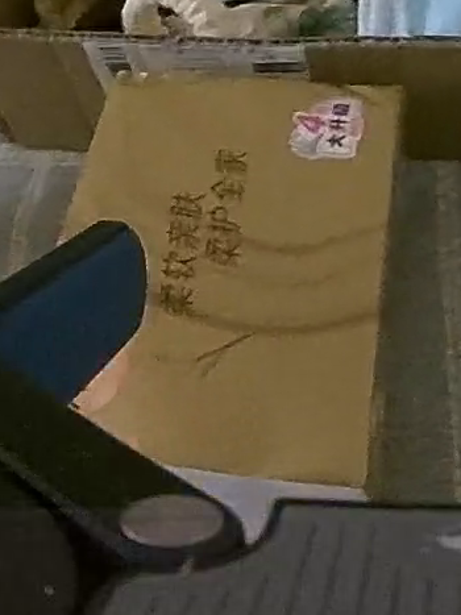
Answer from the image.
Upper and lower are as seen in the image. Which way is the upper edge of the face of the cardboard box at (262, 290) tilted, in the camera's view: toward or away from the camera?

away

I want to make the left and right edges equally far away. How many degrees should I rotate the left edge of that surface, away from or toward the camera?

turn it toward the camera by 8 degrees

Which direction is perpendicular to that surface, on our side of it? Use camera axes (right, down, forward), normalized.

(-0.15, -0.49, -0.86)

